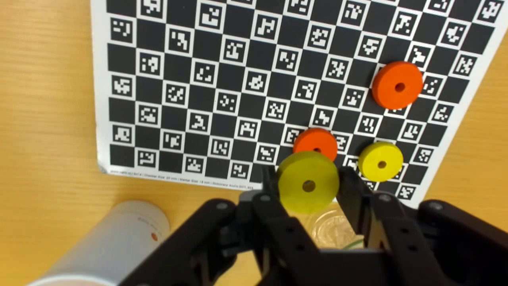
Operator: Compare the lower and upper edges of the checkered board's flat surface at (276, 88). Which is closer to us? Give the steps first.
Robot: Normal (right, down, forward): [0.05, 0.41, -0.91]
Result: upper
